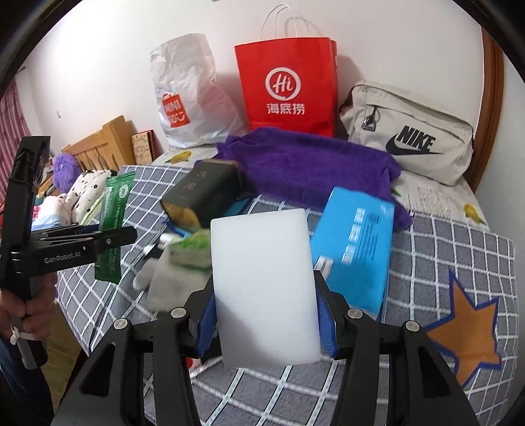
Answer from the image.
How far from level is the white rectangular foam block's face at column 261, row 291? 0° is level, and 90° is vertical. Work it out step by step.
Normal (right, down, forward): [-0.07, -0.39, -0.92]
Up: [-0.13, -0.71, -0.69]
Result: 23 deg
